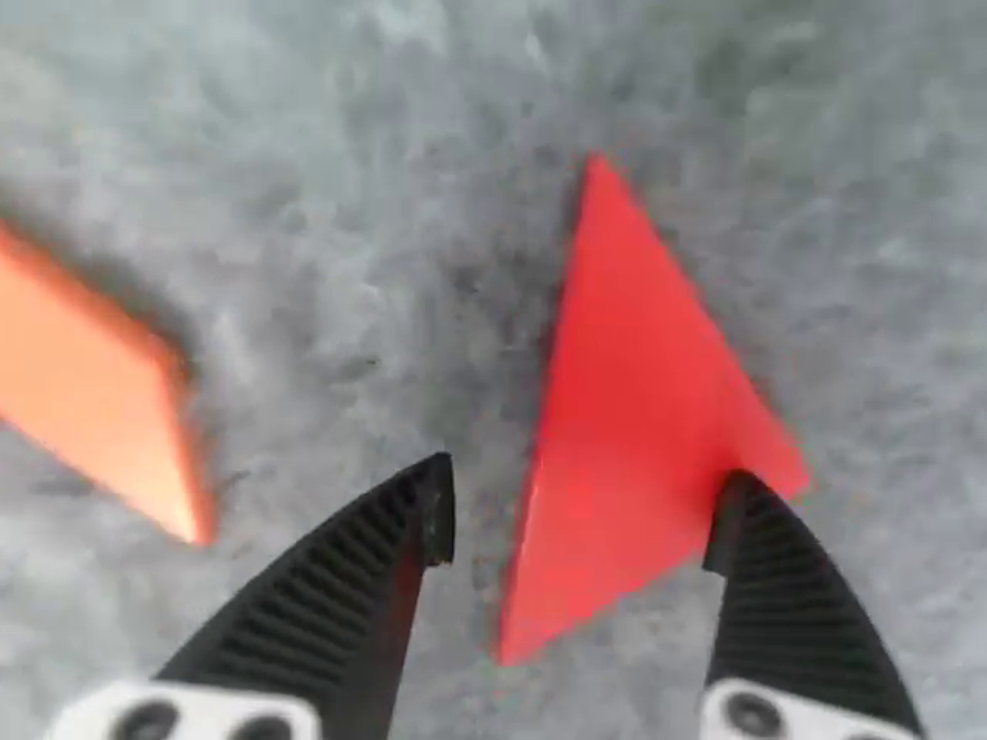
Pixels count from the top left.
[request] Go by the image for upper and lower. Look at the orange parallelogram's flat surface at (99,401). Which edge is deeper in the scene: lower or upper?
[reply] The lower edge
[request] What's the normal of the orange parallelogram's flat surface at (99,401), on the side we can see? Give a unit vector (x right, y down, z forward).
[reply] (-0.04, 0.30, -0.95)
